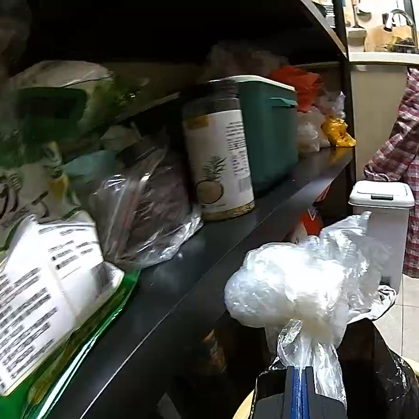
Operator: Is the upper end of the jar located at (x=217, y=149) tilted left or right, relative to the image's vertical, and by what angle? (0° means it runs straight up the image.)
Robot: Left by 8°.
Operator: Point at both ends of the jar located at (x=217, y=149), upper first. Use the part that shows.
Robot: (x=208, y=81) and (x=228, y=217)
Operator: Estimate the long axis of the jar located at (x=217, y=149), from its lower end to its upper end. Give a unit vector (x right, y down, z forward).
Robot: (-0.20, -0.96, -0.21)
